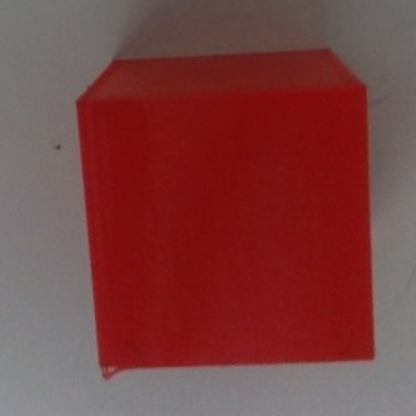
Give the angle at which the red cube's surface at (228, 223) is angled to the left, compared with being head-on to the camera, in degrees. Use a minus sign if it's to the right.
-4
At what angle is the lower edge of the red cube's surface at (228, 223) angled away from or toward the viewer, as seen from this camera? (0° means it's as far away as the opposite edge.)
Away from the viewer by 21°
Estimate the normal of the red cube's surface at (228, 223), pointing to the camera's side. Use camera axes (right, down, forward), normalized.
[0.04, 0.33, -0.94]
